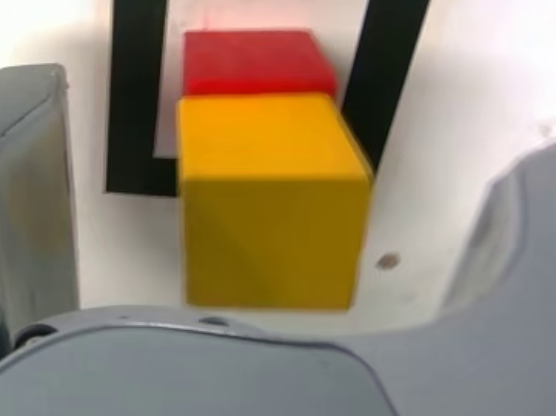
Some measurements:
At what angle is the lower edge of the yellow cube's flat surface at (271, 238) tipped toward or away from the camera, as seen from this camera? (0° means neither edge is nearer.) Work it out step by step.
Normal (right, down, forward): [0.17, 0.55, -0.82]
Result: Away by 36°
